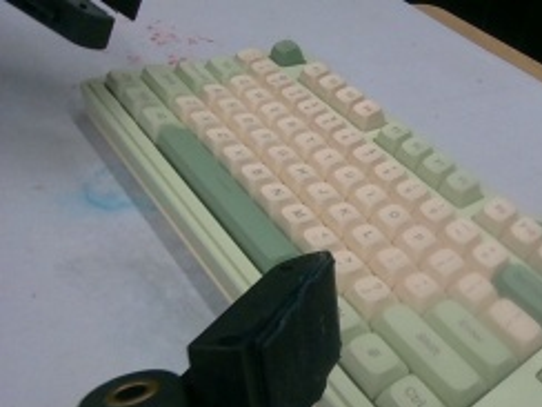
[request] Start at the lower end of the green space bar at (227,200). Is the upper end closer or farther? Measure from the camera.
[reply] farther
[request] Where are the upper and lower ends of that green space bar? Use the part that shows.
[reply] (164,128) and (283,264)
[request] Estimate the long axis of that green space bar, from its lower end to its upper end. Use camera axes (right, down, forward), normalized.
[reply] x=-0.46, y=-0.52, z=0.72
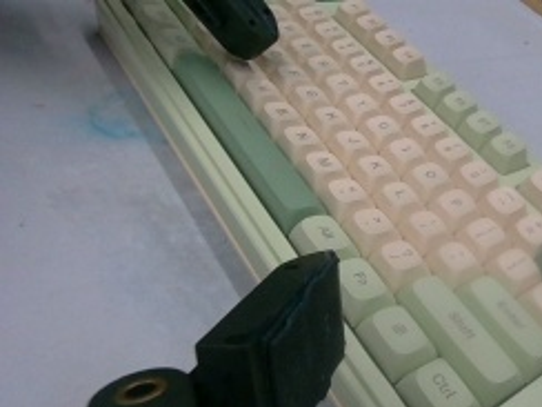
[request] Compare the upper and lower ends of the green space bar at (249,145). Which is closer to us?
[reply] lower
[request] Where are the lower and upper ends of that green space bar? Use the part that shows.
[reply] (305,224) and (184,53)
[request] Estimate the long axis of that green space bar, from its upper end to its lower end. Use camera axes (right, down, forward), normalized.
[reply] x=0.39, y=0.62, z=-0.68
